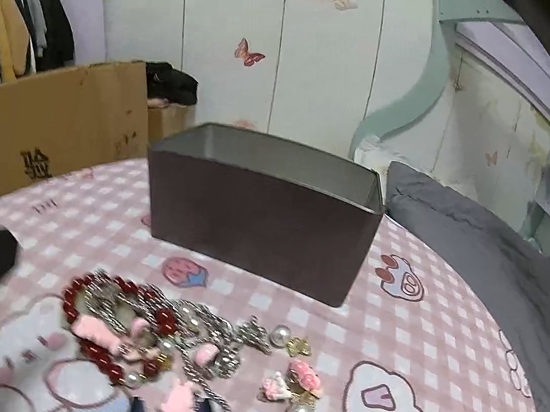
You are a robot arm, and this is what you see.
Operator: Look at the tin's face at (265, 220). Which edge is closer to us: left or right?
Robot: right
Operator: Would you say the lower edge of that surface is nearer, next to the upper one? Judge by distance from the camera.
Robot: no
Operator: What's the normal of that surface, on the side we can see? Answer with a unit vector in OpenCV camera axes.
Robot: [-0.27, 0.37, -0.89]
